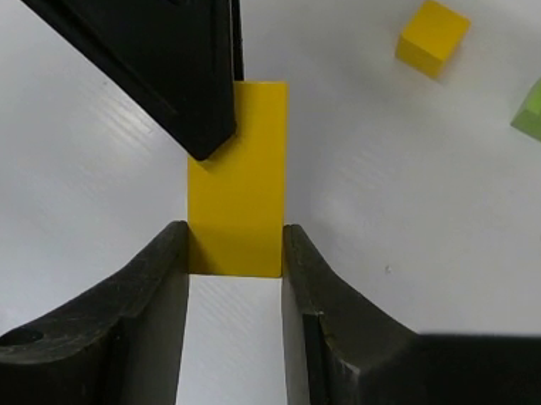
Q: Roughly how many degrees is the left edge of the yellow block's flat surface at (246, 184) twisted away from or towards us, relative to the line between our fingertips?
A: 4 degrees away from us.
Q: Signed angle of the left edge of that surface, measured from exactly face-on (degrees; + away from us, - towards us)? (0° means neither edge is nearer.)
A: 6
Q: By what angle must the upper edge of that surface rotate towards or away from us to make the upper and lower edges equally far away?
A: Turn it 1 degree away from us.
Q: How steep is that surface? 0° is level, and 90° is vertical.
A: 13 degrees.
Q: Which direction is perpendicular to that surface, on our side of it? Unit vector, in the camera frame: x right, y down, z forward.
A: [-0.06, 0.05, -1.00]
